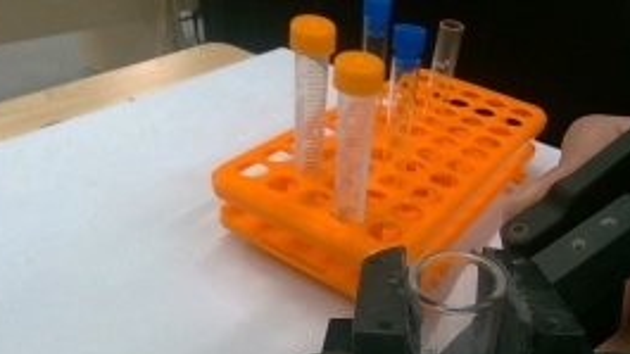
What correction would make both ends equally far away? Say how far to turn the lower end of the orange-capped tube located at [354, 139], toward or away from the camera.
Turn it 32° toward the camera.
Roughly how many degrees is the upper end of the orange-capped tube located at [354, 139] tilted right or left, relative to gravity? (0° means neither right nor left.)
1° left.
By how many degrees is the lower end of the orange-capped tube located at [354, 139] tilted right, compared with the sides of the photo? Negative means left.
-4
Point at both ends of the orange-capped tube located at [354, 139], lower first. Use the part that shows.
[347, 222] and [361, 50]
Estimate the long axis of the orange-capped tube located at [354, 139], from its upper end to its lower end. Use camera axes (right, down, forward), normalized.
[-0.02, 0.81, 0.58]
